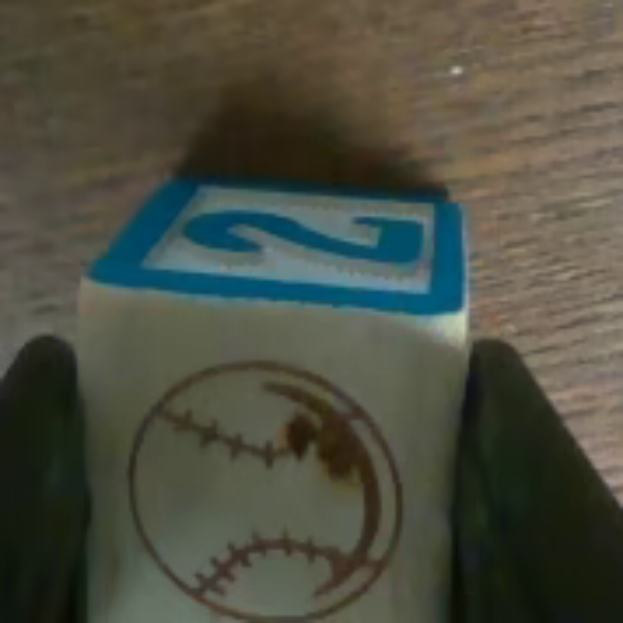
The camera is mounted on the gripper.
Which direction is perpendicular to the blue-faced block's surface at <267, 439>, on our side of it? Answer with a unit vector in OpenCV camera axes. [-0.06, 0.30, -0.95]
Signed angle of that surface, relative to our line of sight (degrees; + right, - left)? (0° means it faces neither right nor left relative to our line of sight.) -6
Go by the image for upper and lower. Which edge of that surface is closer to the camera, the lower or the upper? the upper edge
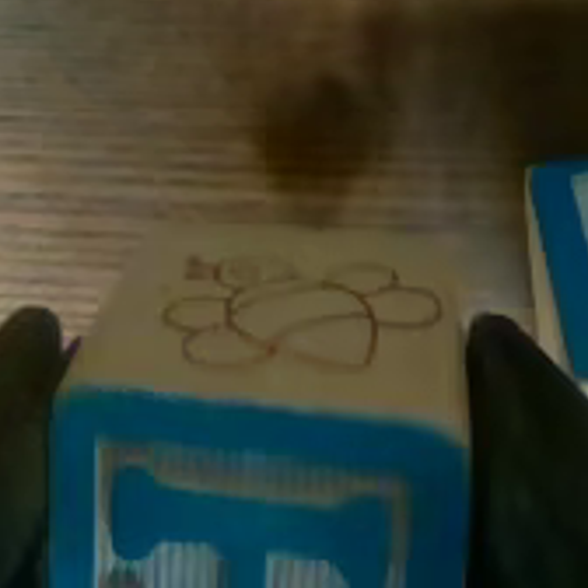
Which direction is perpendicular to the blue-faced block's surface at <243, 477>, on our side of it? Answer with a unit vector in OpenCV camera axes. [-0.11, 0.44, -0.89]
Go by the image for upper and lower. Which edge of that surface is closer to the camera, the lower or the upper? the upper edge
